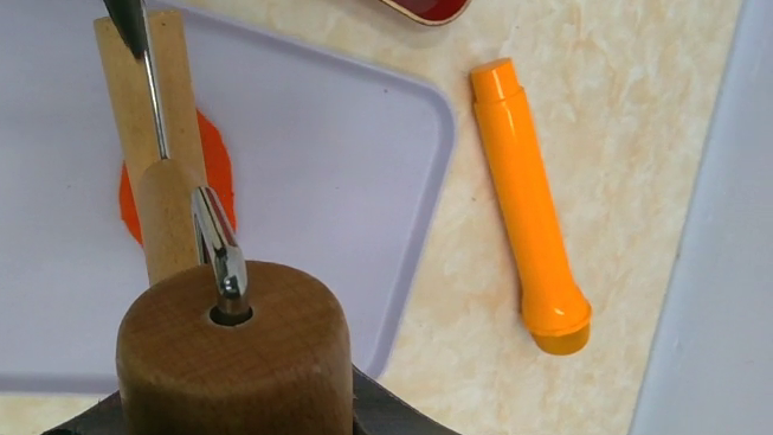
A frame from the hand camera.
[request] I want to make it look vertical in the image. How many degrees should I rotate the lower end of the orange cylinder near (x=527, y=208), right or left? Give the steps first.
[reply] Ends: lower (x=563, y=354); upper (x=491, y=62)
Result: Turn it left by 14 degrees
